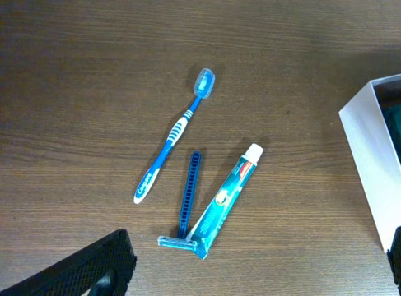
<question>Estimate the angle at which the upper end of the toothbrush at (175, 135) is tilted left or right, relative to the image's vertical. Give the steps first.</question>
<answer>Ends: upper (213, 72); lower (134, 203)
Result: 31° right</answer>
